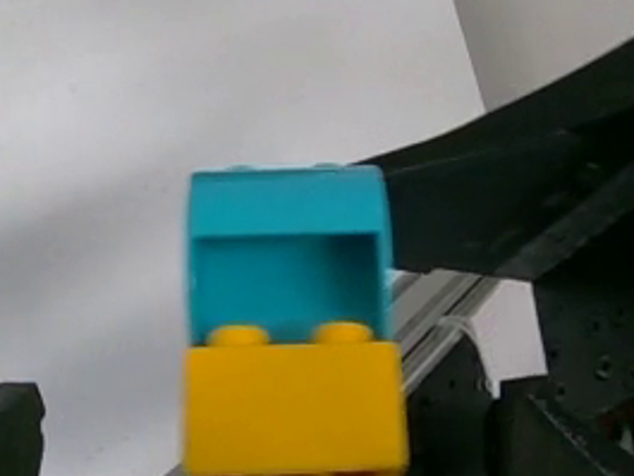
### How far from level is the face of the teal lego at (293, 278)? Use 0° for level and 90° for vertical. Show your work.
Normal (right, down, forward): [0.05, -0.25, -0.97]
Up: [0.79, -0.14, -0.60]
Result: 49 deg.

